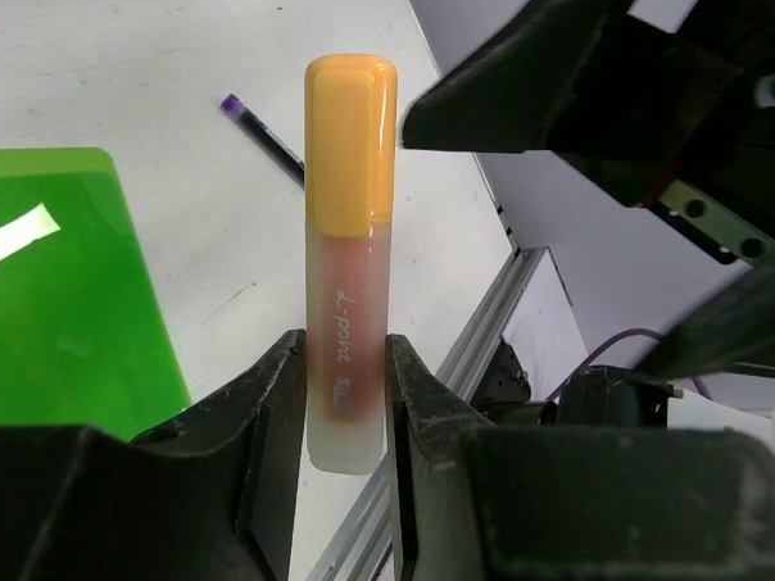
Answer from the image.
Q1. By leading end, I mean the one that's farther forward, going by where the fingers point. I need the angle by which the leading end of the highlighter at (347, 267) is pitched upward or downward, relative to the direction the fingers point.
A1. 54° up

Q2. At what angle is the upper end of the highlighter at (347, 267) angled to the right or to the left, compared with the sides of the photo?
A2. 1° right

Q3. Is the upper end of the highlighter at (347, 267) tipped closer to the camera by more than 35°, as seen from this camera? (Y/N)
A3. N

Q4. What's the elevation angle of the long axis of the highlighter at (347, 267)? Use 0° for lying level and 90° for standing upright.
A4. 20°

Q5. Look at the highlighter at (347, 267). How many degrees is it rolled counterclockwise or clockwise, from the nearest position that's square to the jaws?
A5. 2° CW

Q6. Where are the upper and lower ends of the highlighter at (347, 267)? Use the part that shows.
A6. (351, 55) and (344, 473)

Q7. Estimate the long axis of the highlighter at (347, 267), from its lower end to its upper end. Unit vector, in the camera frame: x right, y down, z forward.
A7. x=0.03, y=-0.97, z=-0.25

